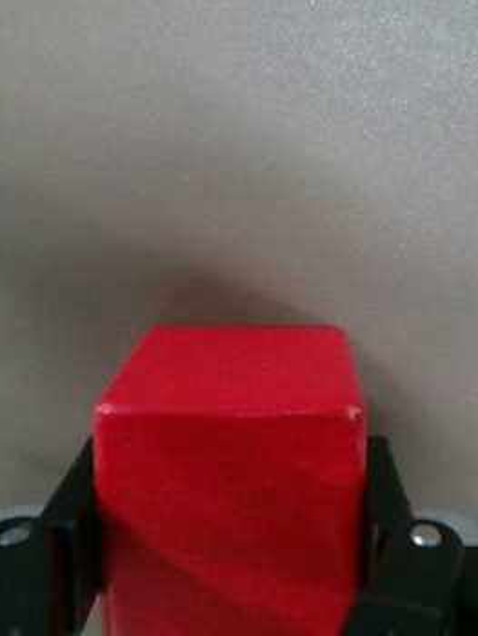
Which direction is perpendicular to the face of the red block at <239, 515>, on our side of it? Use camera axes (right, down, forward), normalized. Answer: [-0.05, 0.28, -0.96]
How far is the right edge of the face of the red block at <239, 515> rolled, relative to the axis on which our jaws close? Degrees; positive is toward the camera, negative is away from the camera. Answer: 0
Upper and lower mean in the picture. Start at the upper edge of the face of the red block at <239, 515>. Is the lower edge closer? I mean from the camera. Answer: No
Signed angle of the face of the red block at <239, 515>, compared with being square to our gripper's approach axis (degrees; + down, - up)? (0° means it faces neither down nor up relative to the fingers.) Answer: 3
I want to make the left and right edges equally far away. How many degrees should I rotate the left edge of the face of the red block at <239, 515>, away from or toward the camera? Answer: Turn it 3 degrees toward the camera
